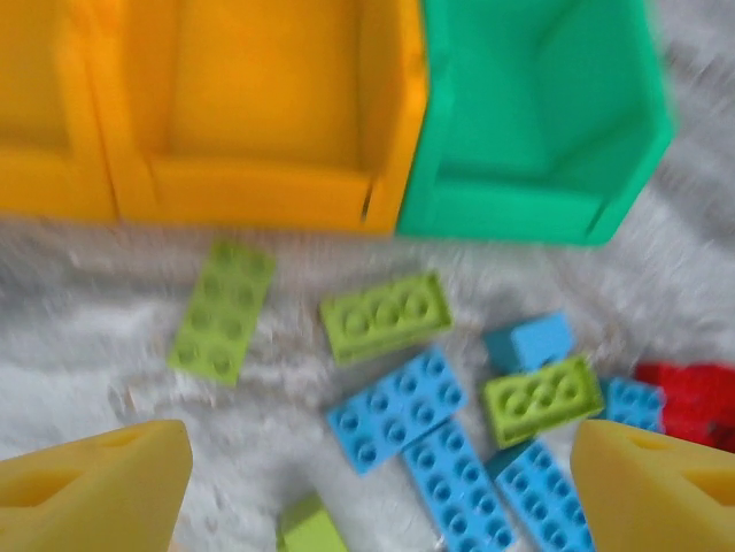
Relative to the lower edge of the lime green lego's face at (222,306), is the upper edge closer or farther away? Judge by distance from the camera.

farther away

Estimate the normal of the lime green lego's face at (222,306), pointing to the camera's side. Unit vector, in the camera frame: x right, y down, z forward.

(0.27, -0.23, -0.93)

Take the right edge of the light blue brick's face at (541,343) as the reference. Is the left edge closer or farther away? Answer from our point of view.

closer

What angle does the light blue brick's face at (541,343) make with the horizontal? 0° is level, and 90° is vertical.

2 degrees

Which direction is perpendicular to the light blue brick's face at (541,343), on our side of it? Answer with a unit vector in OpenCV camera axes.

(0.20, -0.22, -0.95)

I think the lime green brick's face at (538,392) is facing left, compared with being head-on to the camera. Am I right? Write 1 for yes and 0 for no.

0

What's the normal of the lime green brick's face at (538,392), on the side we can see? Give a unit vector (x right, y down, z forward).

(0.18, -0.22, -0.96)

